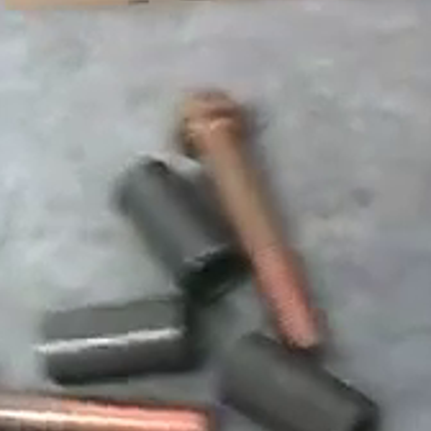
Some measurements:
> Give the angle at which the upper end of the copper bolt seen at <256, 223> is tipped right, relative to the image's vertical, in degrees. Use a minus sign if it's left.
-24
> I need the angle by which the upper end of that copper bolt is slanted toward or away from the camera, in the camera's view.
32° away from the camera
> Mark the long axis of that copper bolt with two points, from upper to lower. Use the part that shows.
<198, 91> and <311, 348>
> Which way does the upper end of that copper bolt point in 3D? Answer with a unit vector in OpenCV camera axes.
(-0.32, -0.78, 0.54)
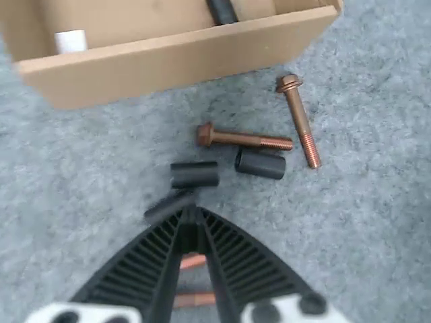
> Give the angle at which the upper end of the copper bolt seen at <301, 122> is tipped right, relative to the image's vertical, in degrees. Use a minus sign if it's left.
-18
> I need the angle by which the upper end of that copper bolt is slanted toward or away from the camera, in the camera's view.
1° away from the camera
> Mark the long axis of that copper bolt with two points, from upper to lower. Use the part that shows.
<286, 76> and <316, 168>
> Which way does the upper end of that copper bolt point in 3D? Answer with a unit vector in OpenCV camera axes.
(-0.32, -0.95, -0.01)
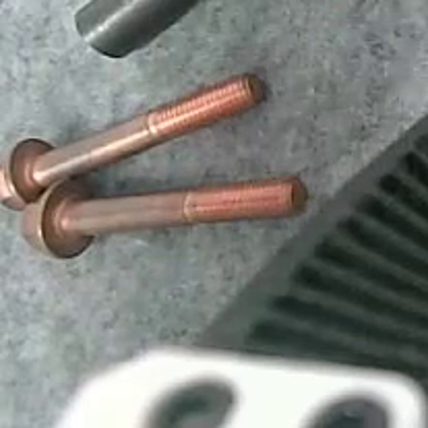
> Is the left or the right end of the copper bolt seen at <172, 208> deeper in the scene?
The left end
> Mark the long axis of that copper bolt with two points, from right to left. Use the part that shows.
<307, 195> and <23, 221>
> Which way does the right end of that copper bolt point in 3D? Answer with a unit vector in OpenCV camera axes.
(0.82, -0.03, -0.57)
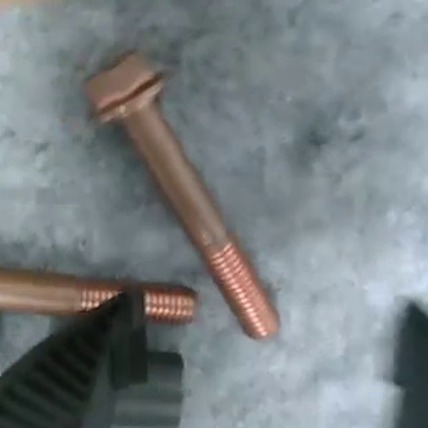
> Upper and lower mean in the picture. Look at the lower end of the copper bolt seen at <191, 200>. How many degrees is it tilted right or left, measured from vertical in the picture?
30° right
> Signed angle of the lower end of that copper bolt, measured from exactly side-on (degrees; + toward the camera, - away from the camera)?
-12
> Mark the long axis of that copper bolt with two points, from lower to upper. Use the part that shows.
<269, 335> and <112, 64>
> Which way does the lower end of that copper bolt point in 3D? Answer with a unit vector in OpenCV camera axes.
(0.48, 0.84, 0.24)
